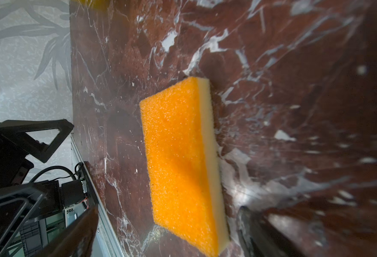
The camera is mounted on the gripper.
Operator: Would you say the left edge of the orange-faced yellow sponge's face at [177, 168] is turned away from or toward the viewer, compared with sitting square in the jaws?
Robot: away from the viewer
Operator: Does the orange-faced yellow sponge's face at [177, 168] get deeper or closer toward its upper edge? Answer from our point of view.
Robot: closer
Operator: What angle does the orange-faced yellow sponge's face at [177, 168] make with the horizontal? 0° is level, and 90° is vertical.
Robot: 2°
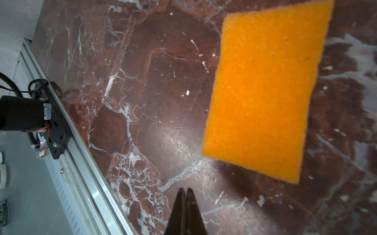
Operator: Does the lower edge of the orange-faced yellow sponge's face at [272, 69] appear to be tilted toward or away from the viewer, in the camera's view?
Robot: toward the viewer
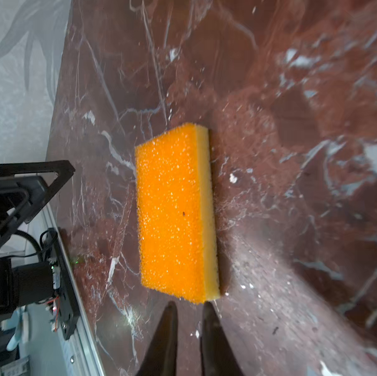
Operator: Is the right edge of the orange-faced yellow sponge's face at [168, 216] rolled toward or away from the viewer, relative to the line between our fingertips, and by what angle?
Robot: toward the viewer by 45°
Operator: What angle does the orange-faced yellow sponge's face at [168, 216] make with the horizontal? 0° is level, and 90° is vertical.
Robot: 0°
